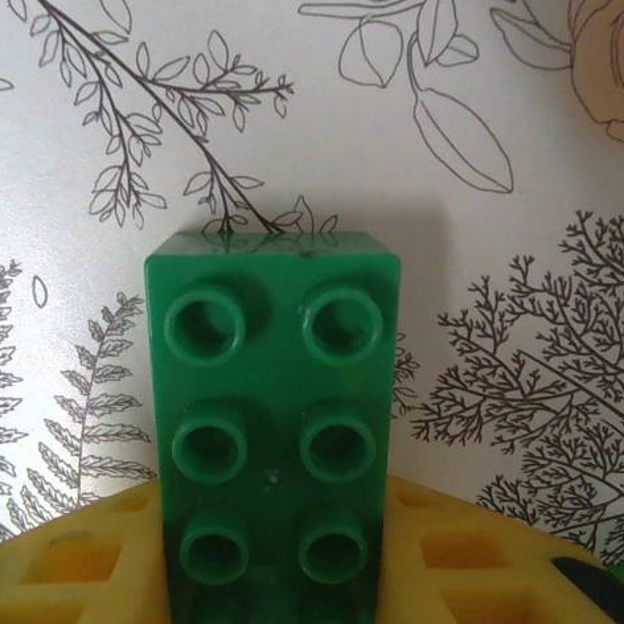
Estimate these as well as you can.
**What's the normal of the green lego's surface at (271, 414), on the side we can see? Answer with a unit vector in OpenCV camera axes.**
(0.09, 0.26, -0.96)

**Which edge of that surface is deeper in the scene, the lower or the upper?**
lower

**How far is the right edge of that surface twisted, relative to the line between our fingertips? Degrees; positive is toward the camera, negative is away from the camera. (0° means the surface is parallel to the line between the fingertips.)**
0

